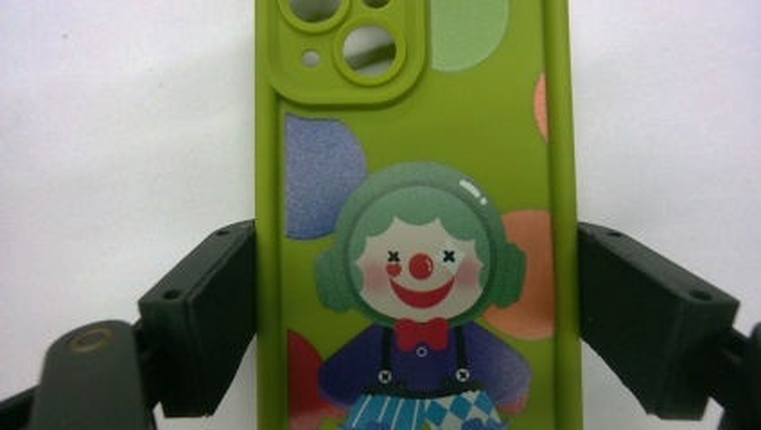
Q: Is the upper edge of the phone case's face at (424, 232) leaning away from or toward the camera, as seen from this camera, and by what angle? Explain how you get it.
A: Normal (right, down, forward): (0.00, -0.04, -1.00)
Result: 0 deg
